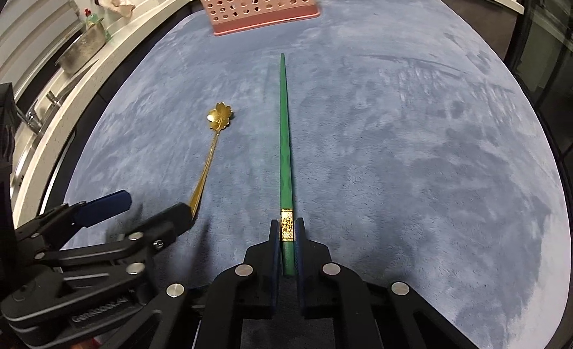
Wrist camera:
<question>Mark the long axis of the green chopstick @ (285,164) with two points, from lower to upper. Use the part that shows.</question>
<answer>(288,275) and (282,53)</answer>
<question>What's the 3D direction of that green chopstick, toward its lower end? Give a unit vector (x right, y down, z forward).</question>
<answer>x=0.03, y=0.83, z=-0.56</answer>
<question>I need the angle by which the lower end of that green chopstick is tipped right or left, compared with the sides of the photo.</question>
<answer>2 degrees right.</answer>
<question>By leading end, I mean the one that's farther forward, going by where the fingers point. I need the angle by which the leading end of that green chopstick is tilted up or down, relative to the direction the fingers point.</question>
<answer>40 degrees up.</answer>
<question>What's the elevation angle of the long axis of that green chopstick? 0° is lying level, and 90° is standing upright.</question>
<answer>6 degrees.</answer>
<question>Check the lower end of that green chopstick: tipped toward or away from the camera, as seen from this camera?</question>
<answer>Toward the camera.</answer>
